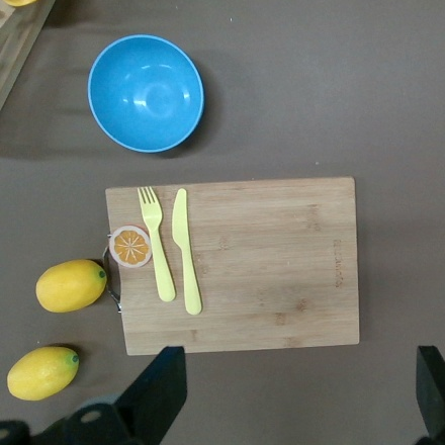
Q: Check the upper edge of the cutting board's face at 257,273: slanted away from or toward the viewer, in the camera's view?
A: Toward.
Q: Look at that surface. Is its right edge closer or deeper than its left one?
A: Closer.
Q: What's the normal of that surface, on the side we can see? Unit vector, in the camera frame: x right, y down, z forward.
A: x=-0.22, y=0.18, z=-0.96
